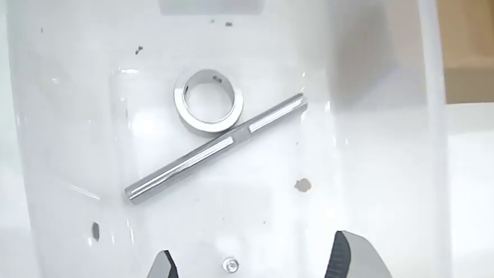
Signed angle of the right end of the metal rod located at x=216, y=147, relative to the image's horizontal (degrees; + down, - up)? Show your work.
Ends: right x=305, y=97; left x=128, y=198
Result: -30
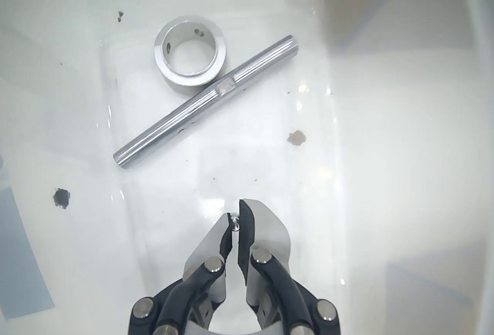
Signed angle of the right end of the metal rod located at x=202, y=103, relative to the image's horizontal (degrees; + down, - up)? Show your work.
Ends: right x=296, y=39; left x=118, y=165
Result: -35
